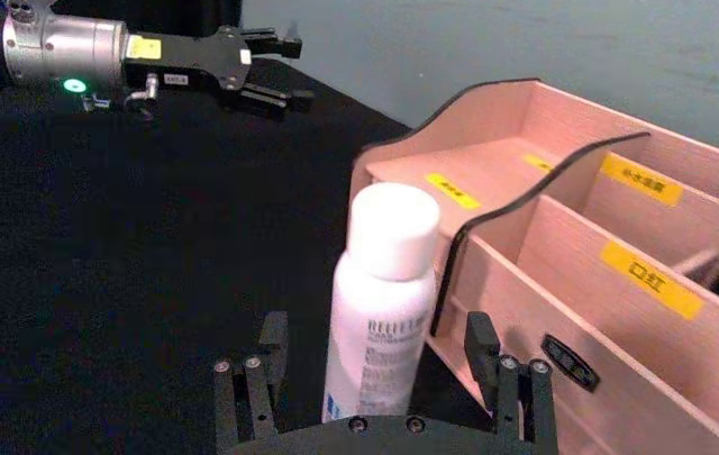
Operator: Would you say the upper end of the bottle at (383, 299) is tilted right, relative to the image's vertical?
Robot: Yes.
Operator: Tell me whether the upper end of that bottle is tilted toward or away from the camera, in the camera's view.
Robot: Toward.
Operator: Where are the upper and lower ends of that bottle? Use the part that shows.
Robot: (400, 183) and (364, 429)
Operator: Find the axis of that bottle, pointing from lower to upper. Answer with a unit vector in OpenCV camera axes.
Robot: [0.09, -0.87, -0.49]
